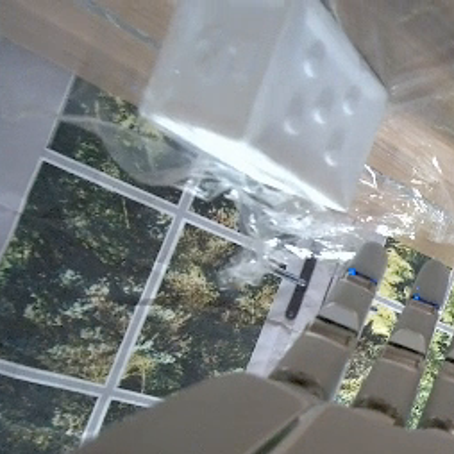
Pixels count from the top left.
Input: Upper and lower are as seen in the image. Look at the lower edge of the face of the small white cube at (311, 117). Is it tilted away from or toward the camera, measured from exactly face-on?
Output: Away from the camera.
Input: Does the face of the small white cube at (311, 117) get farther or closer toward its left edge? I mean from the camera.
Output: Closer.
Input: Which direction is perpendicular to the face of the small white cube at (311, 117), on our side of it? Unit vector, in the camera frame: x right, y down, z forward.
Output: x=0.54, y=0.23, z=-0.81
